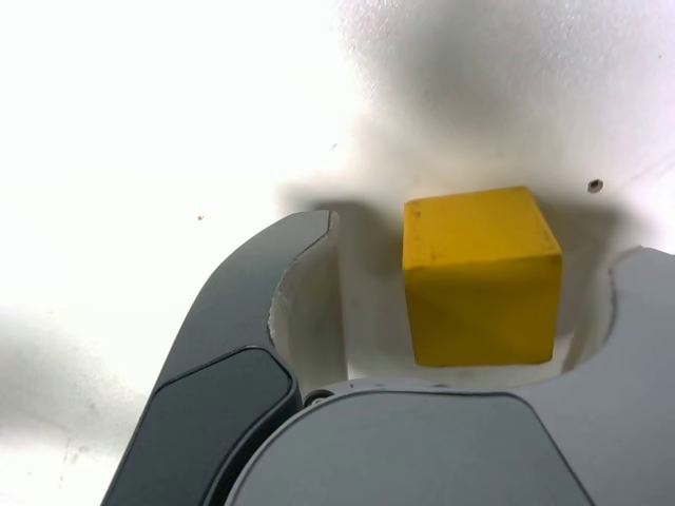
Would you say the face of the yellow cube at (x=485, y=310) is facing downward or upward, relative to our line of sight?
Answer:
downward
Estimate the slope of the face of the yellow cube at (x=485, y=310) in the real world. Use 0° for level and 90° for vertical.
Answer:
7 degrees
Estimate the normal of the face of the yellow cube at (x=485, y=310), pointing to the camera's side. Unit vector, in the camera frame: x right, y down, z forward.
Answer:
x=-0.13, y=0.44, z=-0.89
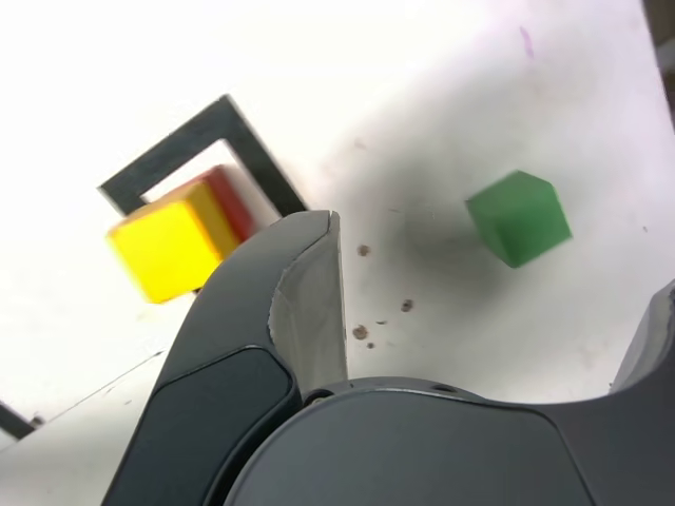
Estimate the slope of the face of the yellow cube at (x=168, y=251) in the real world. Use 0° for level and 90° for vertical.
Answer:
4 degrees
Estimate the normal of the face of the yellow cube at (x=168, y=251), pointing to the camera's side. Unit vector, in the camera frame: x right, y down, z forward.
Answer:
x=0.05, y=0.35, z=-0.94
